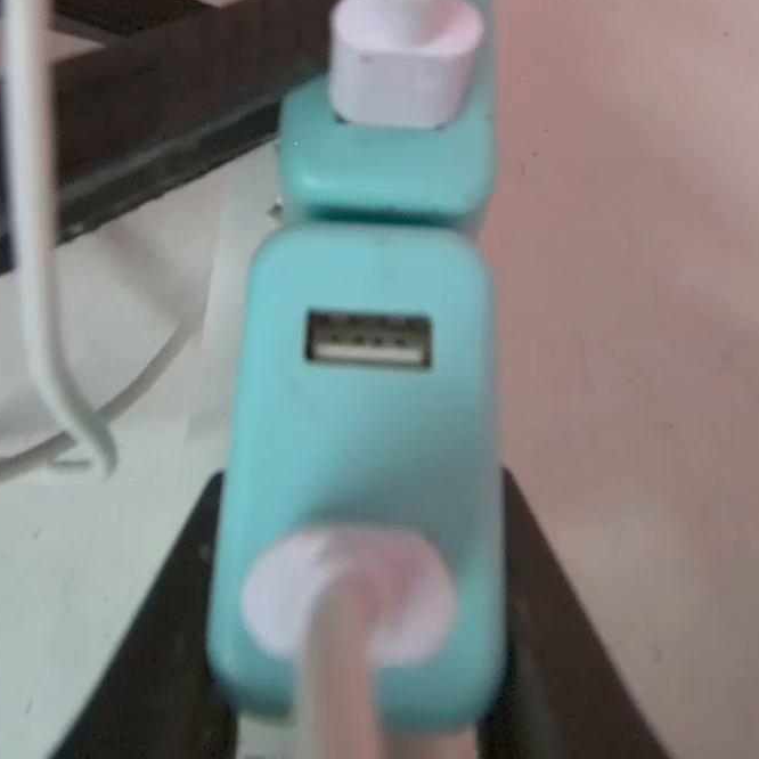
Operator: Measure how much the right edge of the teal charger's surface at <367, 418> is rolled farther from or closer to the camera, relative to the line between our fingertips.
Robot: 1° closer
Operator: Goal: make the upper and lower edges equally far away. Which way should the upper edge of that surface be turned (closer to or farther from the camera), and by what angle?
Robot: turn it 4° closer to the camera
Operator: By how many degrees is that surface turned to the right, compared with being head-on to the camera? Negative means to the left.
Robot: -1
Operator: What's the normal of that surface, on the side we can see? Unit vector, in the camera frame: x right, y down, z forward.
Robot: (0.00, -0.12, -0.99)
